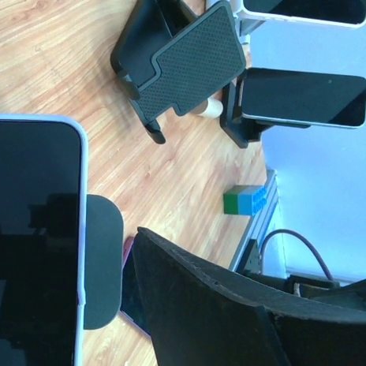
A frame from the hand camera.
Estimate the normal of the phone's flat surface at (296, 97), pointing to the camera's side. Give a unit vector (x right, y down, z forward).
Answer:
[0.19, -0.21, -0.96]
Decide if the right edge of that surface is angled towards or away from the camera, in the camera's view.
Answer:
away from the camera
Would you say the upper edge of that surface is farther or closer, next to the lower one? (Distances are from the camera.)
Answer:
farther
